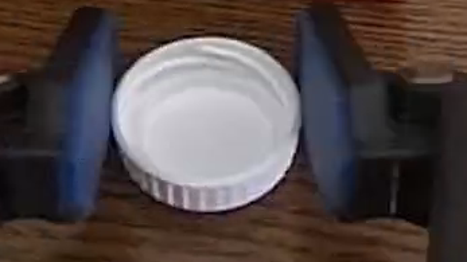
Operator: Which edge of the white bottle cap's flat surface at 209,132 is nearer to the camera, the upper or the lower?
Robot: upper
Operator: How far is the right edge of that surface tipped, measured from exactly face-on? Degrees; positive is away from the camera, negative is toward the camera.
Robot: 1
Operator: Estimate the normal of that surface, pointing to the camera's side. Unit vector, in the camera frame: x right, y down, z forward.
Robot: [0.03, 0.18, -0.98]
